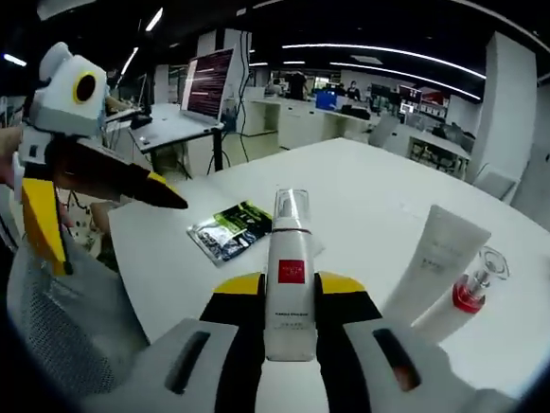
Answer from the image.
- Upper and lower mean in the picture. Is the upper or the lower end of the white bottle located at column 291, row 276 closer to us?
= Lower.
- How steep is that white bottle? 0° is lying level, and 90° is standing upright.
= 14 degrees.
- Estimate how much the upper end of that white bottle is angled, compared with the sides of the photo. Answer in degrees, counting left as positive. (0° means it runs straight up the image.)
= -1
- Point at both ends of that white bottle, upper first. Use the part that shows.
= column 292, row 190 and column 289, row 361
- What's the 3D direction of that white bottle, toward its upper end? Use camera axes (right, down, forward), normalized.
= [0.07, -0.75, 0.66]
